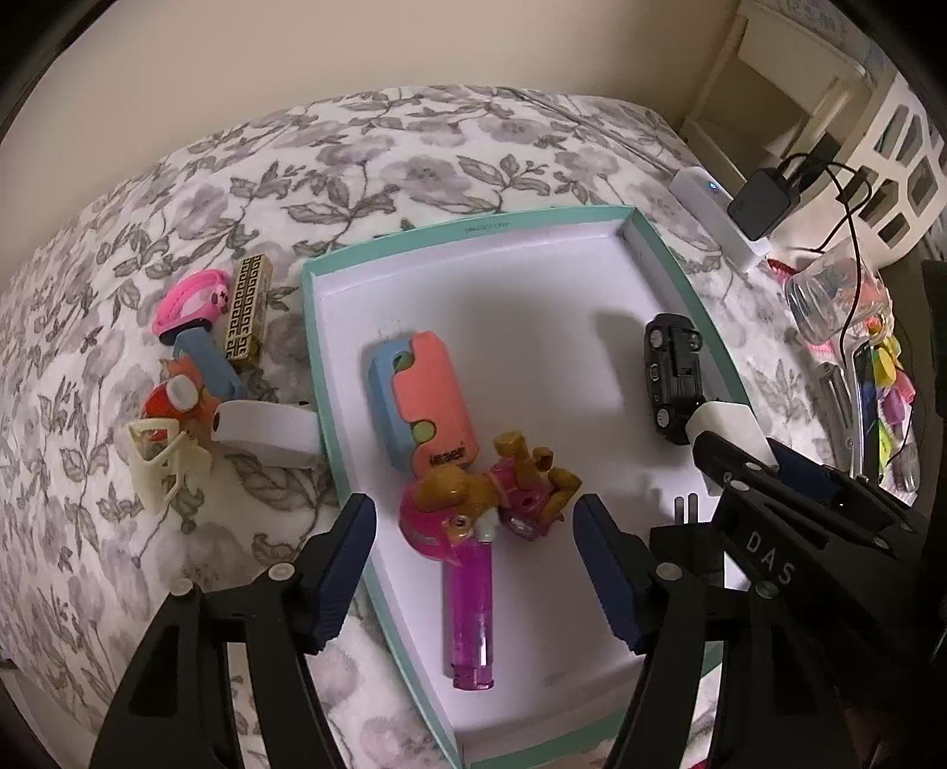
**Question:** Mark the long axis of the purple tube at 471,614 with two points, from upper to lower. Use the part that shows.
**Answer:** 471,537 and 471,690

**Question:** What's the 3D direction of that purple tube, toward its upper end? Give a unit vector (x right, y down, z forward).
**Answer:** x=0.00, y=-0.93, z=0.37

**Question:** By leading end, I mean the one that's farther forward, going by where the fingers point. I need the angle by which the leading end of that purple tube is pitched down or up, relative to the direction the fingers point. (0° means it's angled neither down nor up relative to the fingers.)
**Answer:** 56° up

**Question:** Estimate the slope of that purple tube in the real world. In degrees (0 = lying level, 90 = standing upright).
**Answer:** 1°

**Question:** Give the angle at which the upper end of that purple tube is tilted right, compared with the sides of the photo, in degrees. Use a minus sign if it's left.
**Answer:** 0

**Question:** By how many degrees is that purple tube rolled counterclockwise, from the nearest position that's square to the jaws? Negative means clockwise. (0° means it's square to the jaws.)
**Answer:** 0

